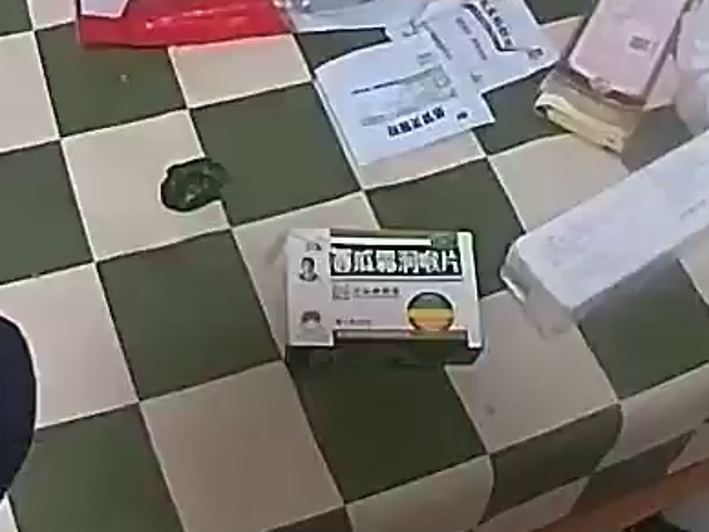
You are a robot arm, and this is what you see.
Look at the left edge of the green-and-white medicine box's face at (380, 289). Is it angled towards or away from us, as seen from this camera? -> Towards
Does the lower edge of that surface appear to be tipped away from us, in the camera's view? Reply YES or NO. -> NO
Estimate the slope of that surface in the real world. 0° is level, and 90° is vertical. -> 2°
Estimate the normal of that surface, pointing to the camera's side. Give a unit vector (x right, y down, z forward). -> x=0.15, y=-0.49, z=-0.86
